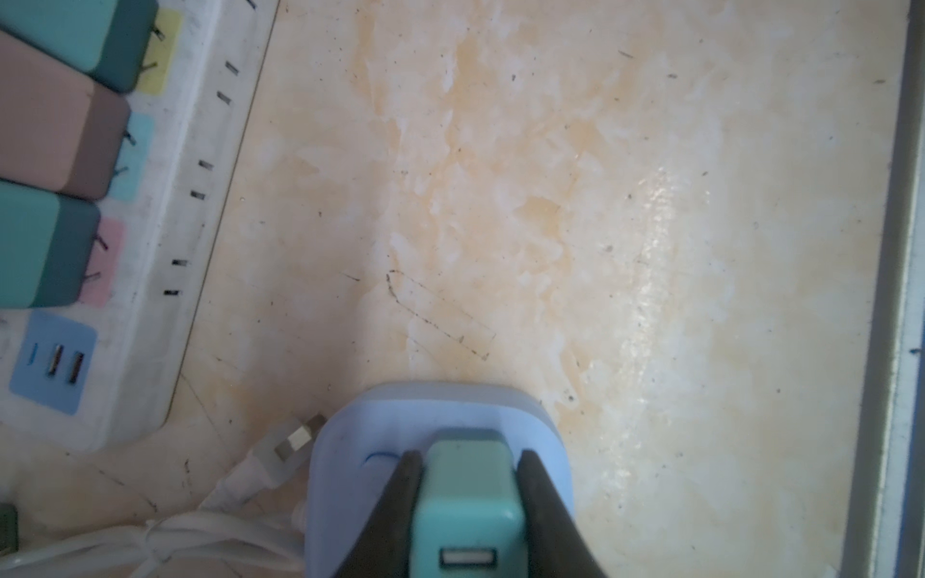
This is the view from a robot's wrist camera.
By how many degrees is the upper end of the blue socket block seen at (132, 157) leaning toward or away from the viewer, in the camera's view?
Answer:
away from the viewer by 3 degrees
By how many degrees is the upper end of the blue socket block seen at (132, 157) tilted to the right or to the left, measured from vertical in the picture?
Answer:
to the right by 15 degrees
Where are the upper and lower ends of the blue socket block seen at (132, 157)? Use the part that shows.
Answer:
(144, 114) and (120, 200)
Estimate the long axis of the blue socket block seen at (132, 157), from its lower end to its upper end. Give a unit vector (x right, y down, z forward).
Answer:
x=0.27, y=-0.96, z=-0.01
